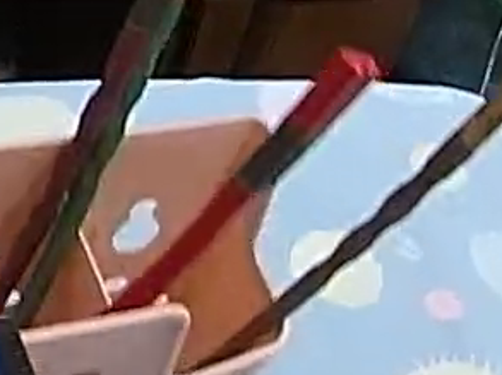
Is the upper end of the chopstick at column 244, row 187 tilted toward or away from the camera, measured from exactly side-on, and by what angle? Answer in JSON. {"direction": "toward", "degrees": 27}
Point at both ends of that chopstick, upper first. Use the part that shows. column 366, row 53 and column 117, row 315
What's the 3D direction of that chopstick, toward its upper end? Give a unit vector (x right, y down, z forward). x=0.63, y=-0.64, z=-0.43
